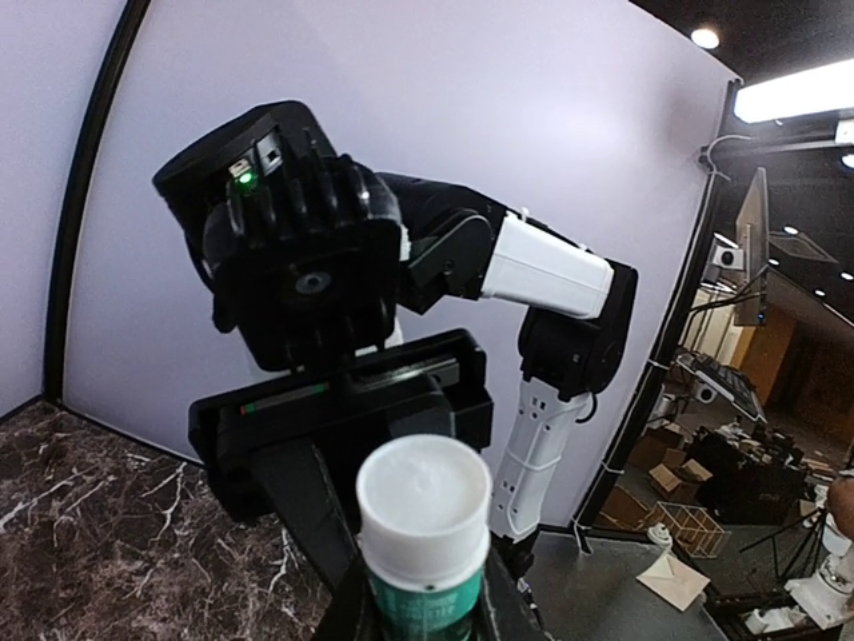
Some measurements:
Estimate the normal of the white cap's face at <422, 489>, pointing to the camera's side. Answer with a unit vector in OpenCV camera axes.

x=-0.01, y=-0.78, z=-0.63

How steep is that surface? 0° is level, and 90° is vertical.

34°

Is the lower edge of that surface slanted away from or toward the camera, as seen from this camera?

toward the camera

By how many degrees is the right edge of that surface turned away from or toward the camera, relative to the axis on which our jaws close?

0°

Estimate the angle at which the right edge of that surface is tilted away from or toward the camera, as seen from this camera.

1° toward the camera

